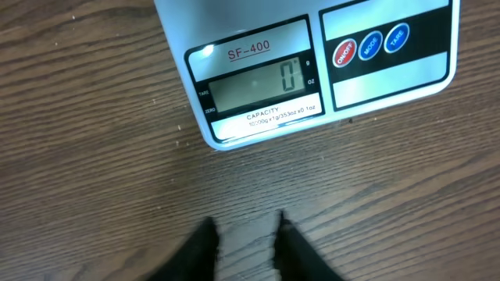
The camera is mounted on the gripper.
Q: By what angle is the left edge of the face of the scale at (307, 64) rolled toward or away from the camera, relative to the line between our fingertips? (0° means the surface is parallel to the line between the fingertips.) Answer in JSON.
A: {"direction": "toward", "degrees": 3}
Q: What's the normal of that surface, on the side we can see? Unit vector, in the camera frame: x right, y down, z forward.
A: (0.04, 0.38, -0.92)
